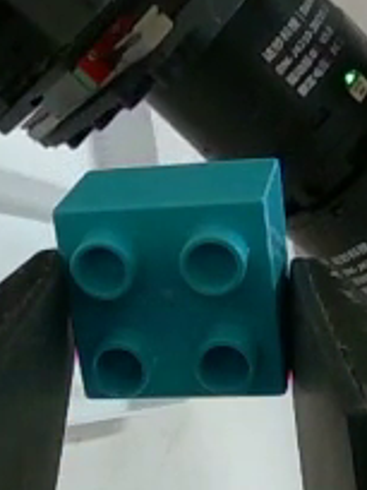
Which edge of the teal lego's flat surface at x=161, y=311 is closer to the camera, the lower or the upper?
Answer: upper
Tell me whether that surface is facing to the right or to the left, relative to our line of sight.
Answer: left
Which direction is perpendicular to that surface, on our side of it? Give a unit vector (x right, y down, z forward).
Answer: x=-0.12, y=0.33, z=-0.94
